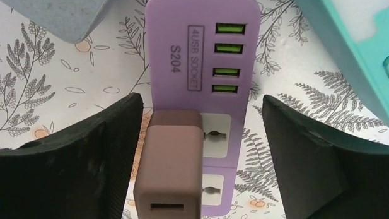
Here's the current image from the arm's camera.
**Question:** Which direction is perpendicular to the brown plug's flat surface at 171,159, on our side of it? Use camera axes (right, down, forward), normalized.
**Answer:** [0.03, -0.67, -0.74]

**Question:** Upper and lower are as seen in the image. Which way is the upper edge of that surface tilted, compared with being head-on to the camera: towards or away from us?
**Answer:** Away

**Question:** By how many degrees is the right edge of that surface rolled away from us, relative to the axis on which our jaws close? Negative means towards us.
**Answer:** 3

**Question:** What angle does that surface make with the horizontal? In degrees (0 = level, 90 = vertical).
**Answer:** 82 deg

